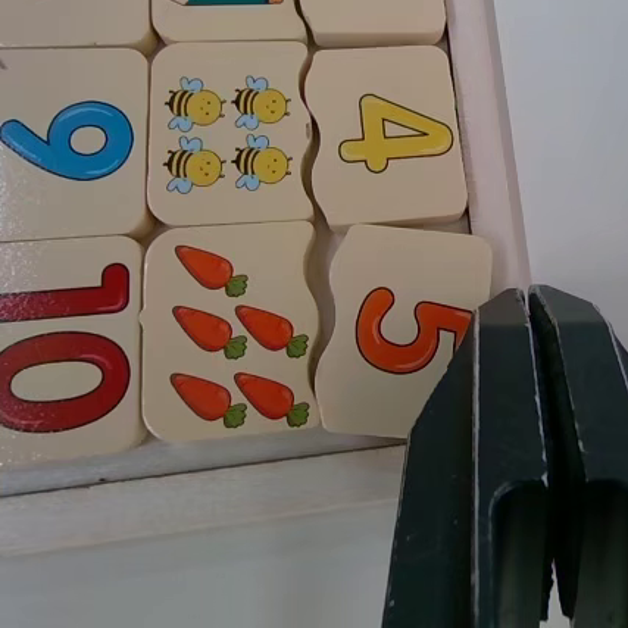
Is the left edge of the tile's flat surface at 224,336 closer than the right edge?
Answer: No.
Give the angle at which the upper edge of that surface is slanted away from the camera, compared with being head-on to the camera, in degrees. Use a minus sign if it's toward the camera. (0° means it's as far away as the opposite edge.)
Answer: 8
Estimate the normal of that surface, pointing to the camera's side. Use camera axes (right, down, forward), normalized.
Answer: x=-0.12, y=-0.17, z=-0.98
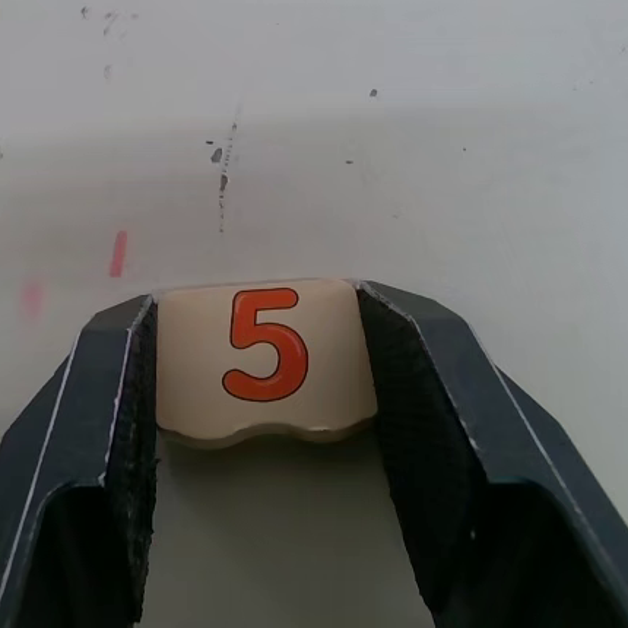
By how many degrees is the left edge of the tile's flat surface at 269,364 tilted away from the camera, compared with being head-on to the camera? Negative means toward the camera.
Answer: 0
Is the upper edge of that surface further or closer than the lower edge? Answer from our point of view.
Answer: Further.
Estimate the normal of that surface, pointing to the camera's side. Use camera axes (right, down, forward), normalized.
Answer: x=0.07, y=-0.43, z=-0.90
